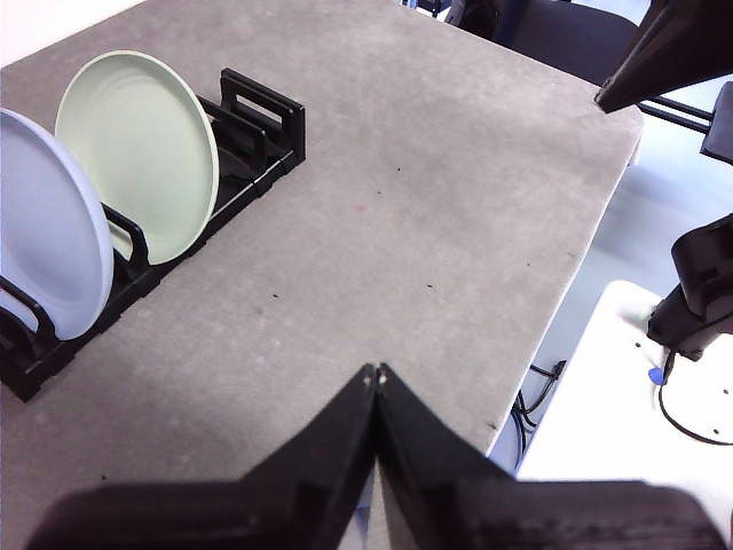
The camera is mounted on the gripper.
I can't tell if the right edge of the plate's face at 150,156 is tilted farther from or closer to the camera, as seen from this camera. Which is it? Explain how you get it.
Normal (right, down, forward): [-0.35, 0.20, -0.91]
Result: closer
